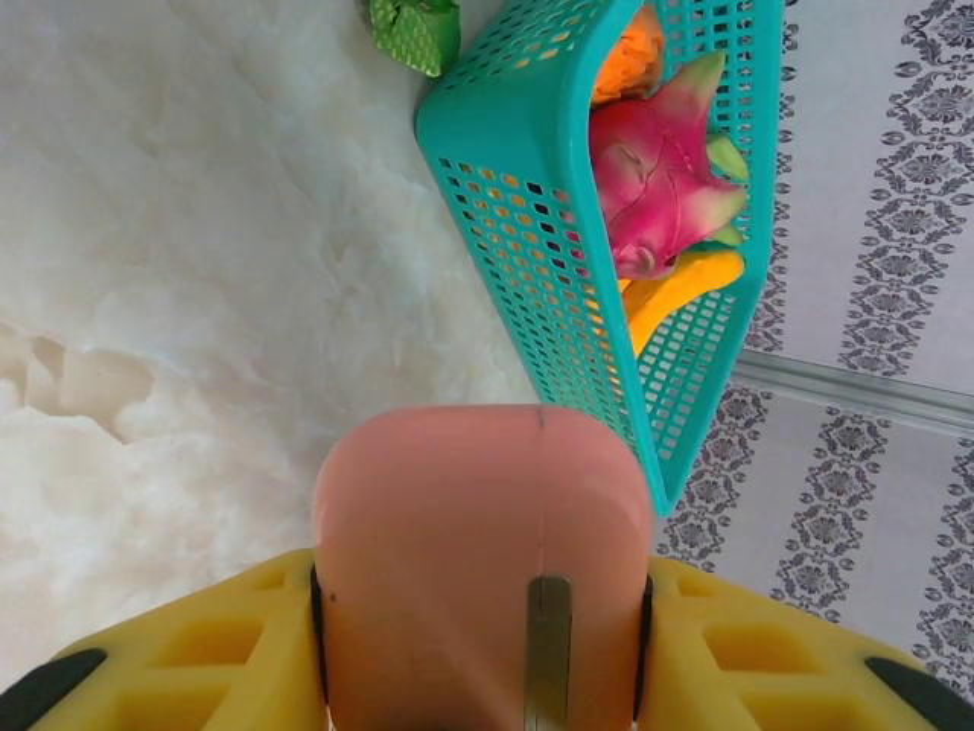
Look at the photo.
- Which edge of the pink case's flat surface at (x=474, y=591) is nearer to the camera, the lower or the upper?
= The upper edge.
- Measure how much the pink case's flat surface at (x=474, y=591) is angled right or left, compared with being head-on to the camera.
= 1° right.
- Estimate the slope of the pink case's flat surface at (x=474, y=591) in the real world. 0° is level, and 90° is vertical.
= 54°.
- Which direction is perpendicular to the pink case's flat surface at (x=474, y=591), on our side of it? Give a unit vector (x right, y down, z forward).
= x=0.03, y=0.18, z=-0.98
